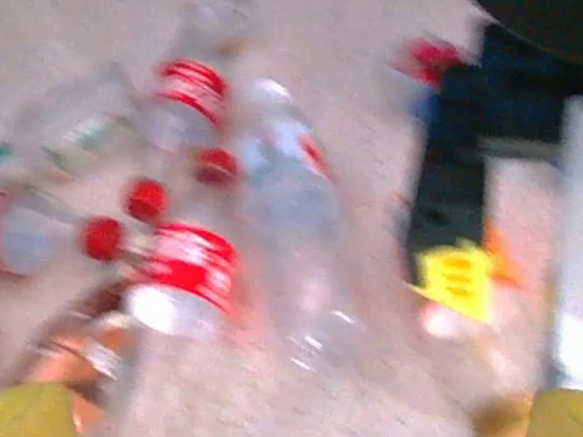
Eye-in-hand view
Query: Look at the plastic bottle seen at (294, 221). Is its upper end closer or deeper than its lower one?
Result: deeper
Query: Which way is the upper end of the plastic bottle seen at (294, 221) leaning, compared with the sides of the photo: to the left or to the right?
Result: to the left
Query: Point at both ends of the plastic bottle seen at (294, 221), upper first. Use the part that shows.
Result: (266, 79) and (323, 366)
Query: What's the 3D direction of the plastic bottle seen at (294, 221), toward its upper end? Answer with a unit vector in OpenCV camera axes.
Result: x=-0.16, y=-0.82, z=0.55
